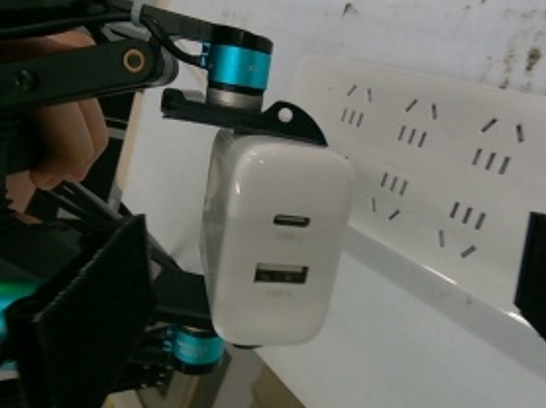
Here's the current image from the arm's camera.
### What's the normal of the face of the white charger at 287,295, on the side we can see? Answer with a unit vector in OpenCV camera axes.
x=0.03, y=0.47, z=-0.88

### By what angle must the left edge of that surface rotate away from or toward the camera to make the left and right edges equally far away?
Turn it 4° away from the camera.

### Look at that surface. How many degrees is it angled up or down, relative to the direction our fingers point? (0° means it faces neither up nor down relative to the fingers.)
11° down.

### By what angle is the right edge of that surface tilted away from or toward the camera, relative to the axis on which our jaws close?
3° away.

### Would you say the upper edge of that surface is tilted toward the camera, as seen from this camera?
Yes.

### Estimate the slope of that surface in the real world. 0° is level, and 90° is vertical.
60°.

